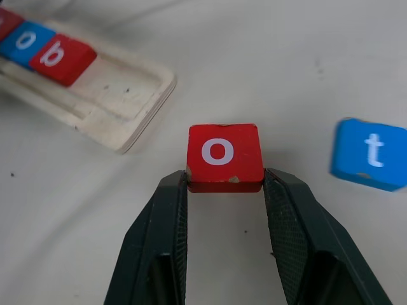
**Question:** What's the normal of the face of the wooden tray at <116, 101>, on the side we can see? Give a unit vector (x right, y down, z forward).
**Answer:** [-0.10, -0.44, -0.89]

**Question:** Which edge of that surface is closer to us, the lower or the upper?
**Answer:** lower

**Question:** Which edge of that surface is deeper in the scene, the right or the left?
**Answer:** left

